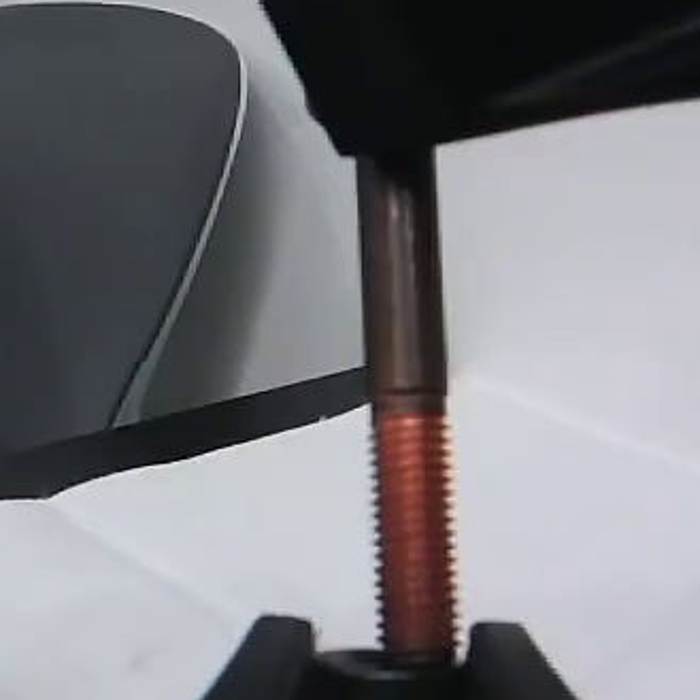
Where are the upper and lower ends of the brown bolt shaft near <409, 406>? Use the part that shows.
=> <395, 152> and <424, 660>
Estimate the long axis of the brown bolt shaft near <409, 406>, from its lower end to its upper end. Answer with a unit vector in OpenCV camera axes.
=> (-0.05, -0.98, 0.19)
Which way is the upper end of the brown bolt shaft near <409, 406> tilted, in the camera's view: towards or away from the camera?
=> away from the camera
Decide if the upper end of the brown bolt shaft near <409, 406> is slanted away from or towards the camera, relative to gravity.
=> away from the camera
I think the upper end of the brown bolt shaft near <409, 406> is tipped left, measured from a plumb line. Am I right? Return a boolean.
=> true
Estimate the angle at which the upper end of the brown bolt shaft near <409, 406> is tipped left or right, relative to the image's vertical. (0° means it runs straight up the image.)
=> left by 3 degrees
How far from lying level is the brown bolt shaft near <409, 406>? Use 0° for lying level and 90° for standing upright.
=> 60 degrees
